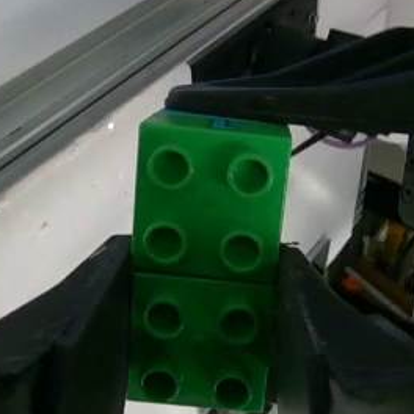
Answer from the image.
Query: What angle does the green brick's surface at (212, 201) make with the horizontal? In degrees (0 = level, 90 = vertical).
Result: 60°.
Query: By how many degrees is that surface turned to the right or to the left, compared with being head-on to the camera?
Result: Left by 3°.
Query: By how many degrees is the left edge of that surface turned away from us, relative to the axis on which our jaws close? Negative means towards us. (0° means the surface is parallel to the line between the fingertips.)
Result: 1
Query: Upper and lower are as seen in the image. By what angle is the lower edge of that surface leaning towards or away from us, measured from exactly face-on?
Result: Away by 12°.
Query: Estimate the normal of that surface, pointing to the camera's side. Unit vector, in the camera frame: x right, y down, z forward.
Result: [-0.05, 0.22, -0.97]
